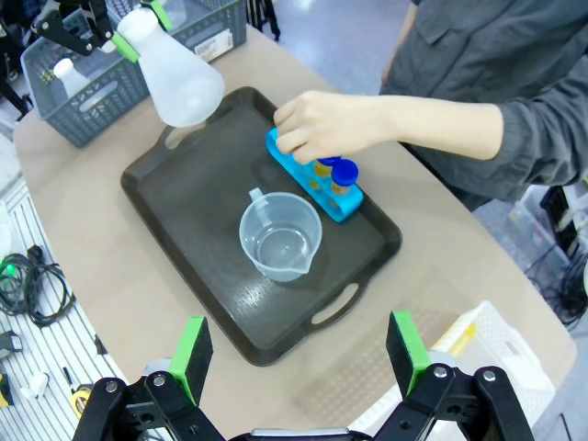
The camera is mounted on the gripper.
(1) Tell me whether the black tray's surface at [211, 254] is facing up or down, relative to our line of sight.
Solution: up
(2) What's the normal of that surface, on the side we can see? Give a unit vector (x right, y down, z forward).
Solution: (0.00, -0.33, -0.95)
